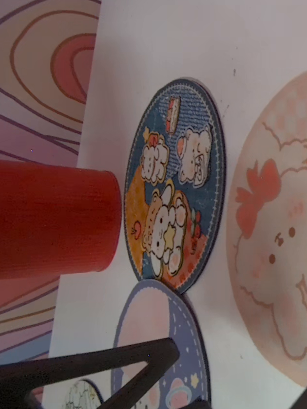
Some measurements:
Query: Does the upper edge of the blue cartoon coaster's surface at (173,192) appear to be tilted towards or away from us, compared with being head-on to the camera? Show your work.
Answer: Normal (right, down, forward): (-0.93, -0.08, -0.35)
Result: Away
